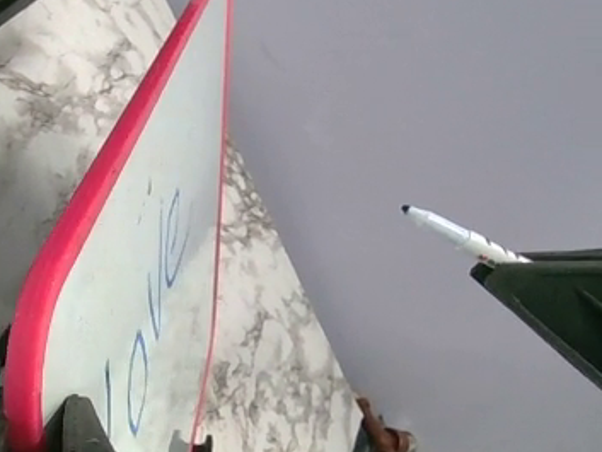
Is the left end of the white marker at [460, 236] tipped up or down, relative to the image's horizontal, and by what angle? 27 degrees up.
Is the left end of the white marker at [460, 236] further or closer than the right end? Closer.
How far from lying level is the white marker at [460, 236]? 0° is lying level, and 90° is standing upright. 33 degrees.
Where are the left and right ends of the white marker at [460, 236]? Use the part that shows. [402, 206] and [523, 269]
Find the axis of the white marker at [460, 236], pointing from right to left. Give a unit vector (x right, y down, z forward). x=-0.86, y=-0.48, z=-0.15
